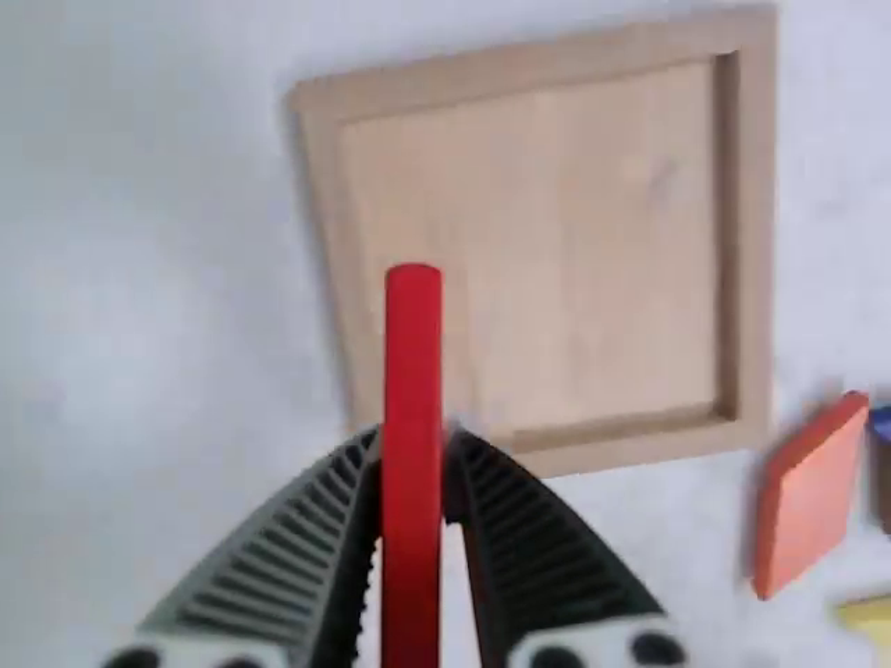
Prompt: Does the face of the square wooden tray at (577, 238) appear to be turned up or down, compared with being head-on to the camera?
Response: down

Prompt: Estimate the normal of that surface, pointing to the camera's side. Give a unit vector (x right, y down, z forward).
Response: (0.04, 0.34, -0.94)

